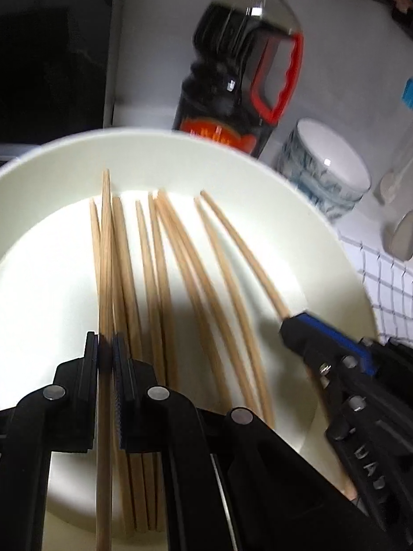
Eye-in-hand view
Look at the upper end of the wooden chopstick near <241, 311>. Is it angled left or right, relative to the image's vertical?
left
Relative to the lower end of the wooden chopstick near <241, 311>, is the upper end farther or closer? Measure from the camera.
farther
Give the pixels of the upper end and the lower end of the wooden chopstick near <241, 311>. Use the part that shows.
<195, 198> and <270, 429>
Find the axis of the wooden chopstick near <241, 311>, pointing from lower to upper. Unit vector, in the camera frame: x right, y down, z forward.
[-0.31, -0.87, 0.38]
